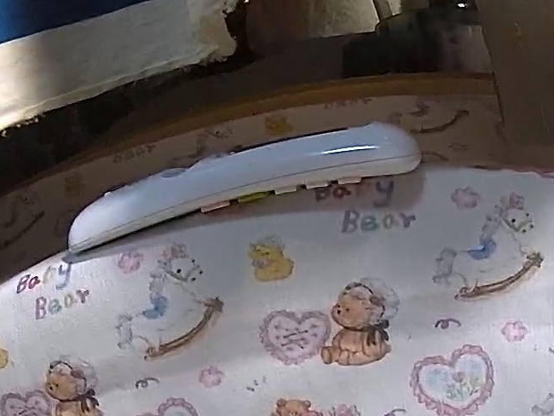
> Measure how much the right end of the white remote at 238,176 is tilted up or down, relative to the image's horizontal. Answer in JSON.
{"direction": "up", "degrees": 14}
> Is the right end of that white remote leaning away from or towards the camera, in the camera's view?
towards
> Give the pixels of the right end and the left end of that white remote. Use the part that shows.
419,147 and 65,237
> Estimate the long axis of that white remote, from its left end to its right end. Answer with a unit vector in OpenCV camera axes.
x=0.96, y=-0.19, z=-0.21
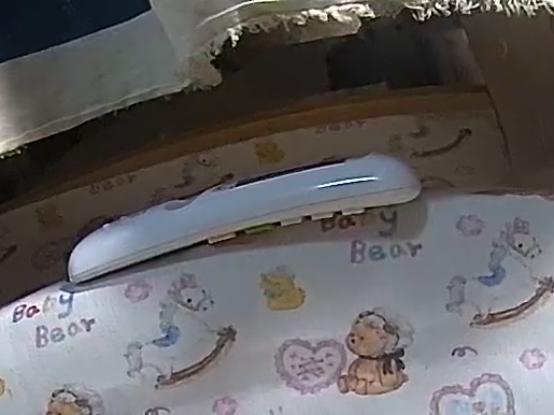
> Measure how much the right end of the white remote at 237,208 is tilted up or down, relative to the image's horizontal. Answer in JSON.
{"direction": "up", "degrees": 15}
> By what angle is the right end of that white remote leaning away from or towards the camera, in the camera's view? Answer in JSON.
{"direction": "towards", "degrees": 14}
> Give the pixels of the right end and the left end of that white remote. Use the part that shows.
417,174 and 64,267
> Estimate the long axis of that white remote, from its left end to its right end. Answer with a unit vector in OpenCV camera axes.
x=0.95, y=-0.25, z=-0.18
